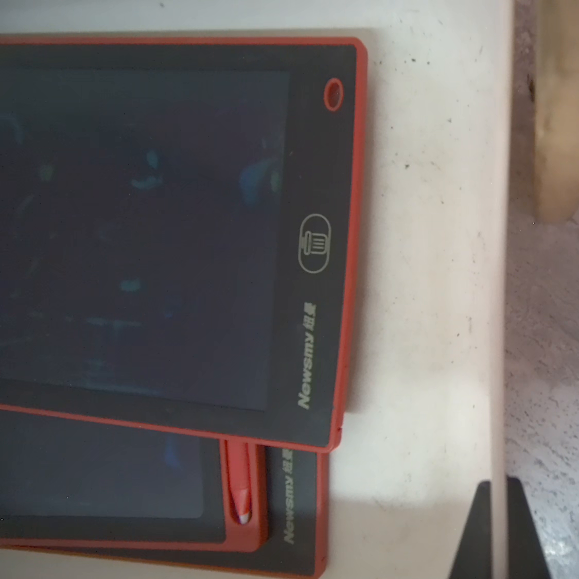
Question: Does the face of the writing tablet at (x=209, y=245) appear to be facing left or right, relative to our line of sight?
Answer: Left.

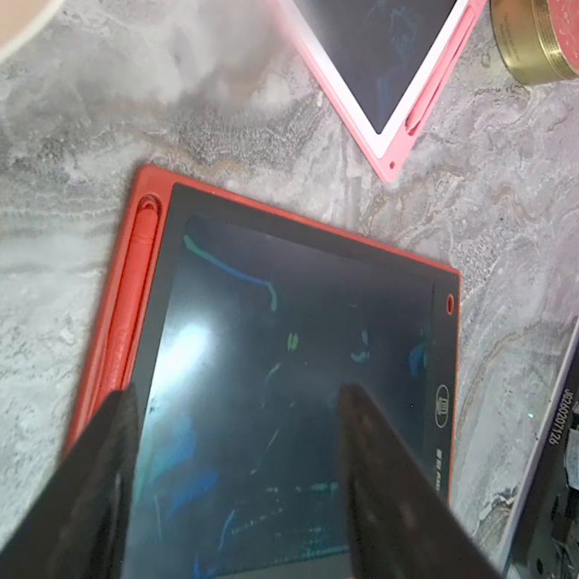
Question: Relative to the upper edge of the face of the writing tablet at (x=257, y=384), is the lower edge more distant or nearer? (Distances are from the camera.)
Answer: More distant.

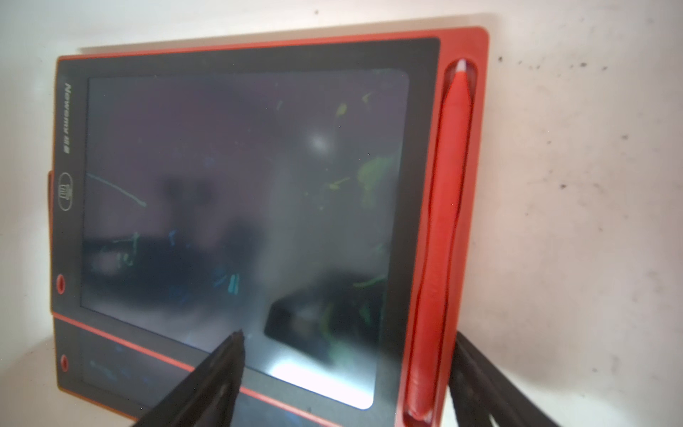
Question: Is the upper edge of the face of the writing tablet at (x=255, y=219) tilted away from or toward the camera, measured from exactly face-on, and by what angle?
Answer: 5 degrees toward.

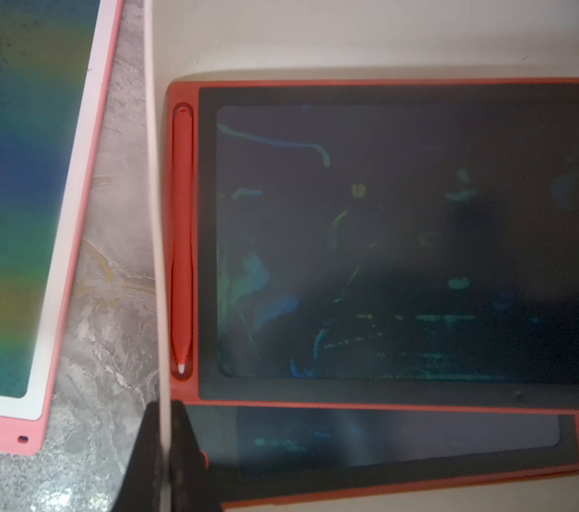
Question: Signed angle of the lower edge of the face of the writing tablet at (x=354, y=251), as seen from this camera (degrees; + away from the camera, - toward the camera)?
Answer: -2

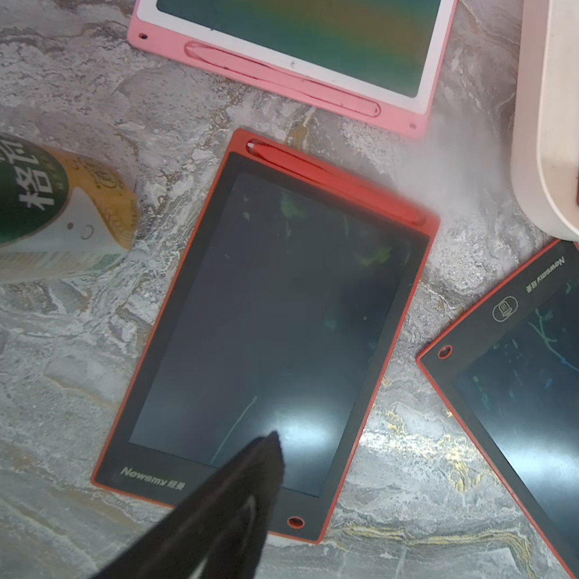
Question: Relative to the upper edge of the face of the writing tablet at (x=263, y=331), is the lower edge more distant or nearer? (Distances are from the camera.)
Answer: More distant.

